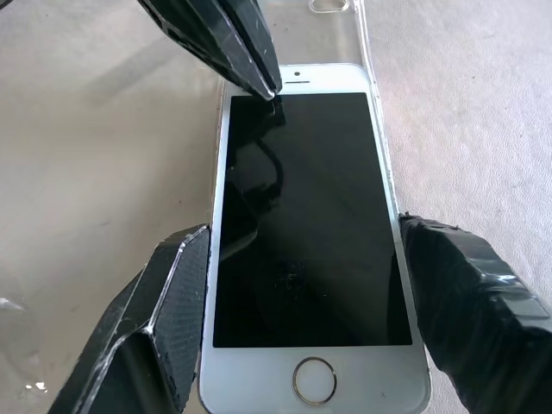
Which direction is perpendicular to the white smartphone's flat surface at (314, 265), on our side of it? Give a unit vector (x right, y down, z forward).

x=-0.04, y=-0.48, z=-0.88

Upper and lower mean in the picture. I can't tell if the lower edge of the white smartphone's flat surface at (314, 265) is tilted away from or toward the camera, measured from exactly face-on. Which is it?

toward

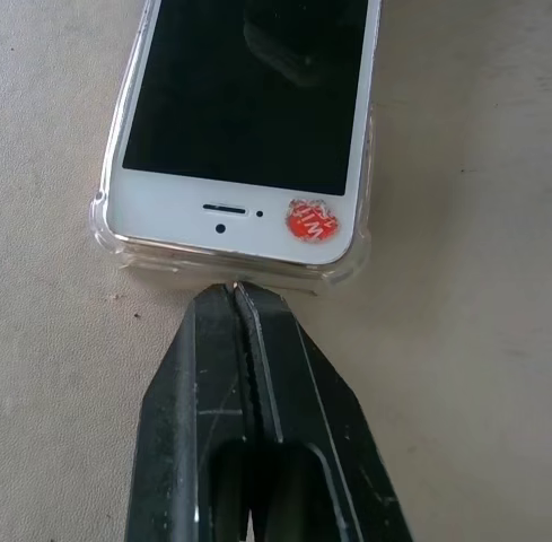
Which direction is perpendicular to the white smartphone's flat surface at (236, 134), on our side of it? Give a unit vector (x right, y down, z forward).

x=0.10, y=-0.24, z=-0.97

